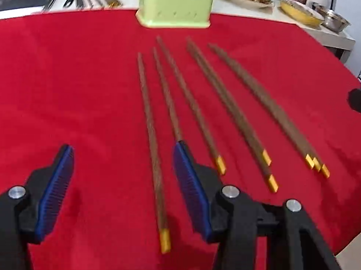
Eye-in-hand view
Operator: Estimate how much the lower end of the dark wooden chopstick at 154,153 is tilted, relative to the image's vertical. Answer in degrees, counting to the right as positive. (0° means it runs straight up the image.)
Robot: 8
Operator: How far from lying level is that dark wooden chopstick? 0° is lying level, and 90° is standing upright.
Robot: 0 deg
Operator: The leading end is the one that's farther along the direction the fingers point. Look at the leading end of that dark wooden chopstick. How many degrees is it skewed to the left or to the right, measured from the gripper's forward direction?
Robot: to the left by 1 deg
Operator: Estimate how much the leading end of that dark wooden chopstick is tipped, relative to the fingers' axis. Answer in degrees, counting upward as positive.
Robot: 26
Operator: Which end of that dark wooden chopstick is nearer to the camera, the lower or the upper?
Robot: the lower end
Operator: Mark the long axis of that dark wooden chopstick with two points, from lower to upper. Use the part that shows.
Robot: 165,253 and 139,53
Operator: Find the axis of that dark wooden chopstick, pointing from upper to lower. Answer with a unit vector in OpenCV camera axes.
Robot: [0.20, 0.78, -0.60]
